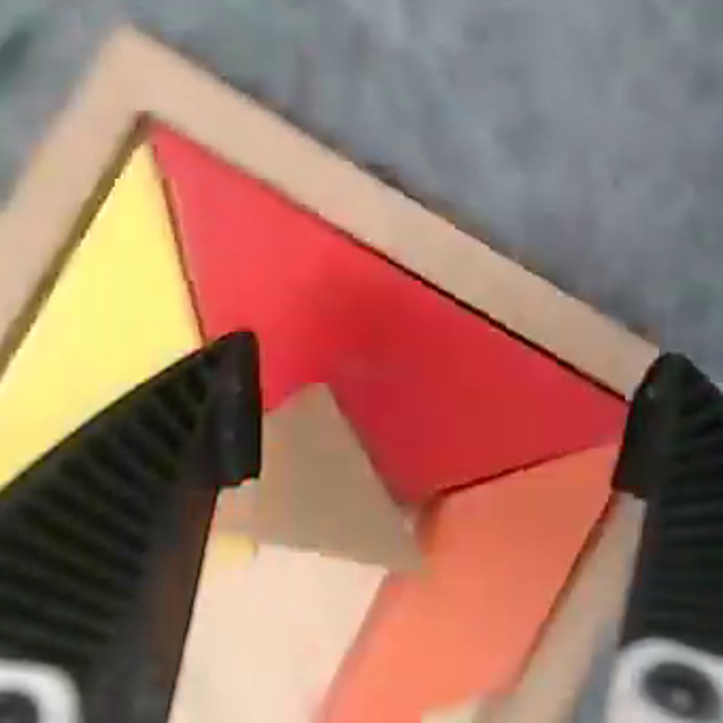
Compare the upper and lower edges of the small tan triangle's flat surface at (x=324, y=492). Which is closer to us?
the upper edge
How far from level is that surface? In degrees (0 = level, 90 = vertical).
8 degrees
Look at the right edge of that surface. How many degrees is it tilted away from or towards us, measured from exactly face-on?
0 degrees
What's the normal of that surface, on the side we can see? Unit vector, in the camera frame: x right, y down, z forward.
x=0.04, y=0.28, z=-0.96
